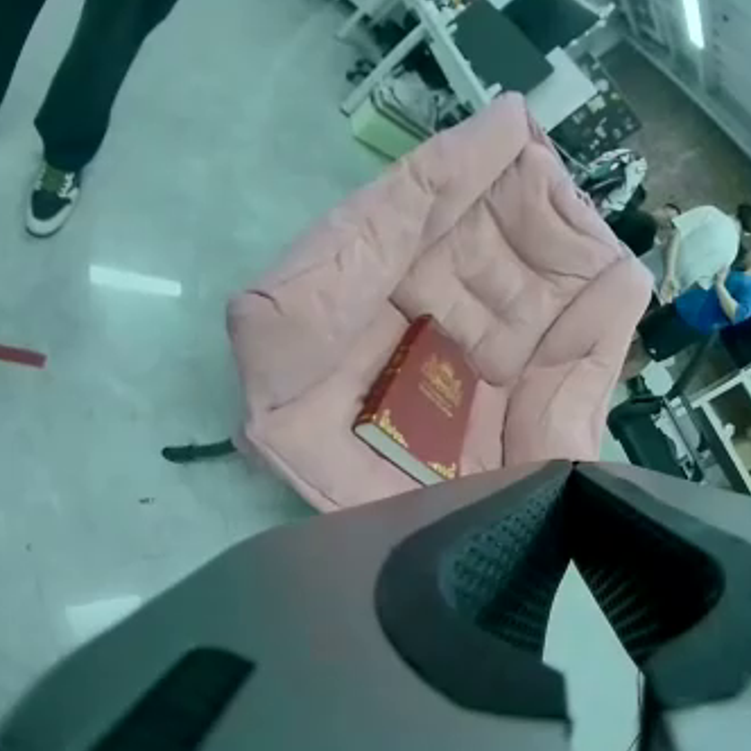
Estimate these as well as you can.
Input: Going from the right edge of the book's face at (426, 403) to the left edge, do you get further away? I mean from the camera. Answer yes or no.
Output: no
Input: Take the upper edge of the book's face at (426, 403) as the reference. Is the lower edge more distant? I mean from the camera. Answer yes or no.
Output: no
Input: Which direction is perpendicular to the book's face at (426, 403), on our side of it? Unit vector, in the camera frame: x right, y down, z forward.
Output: (0.61, -0.32, -0.72)
